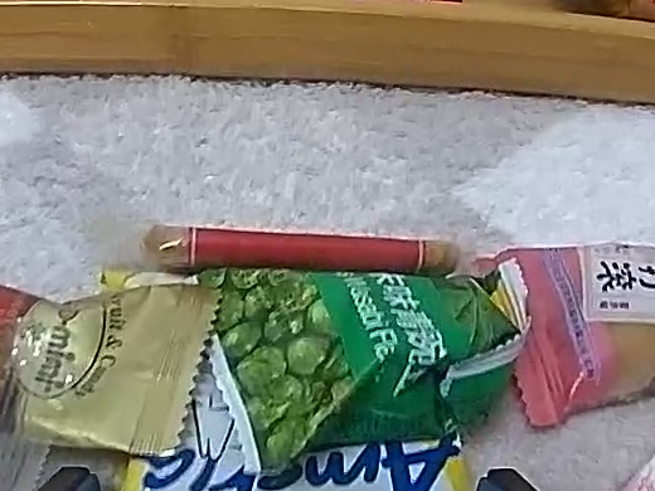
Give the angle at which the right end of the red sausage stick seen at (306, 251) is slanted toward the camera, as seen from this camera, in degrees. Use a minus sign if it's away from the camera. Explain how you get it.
Ends: right (471, 256); left (141, 246)
Axis, left to right (right, down, forward): (1.00, 0.03, 0.07)
Result: -3
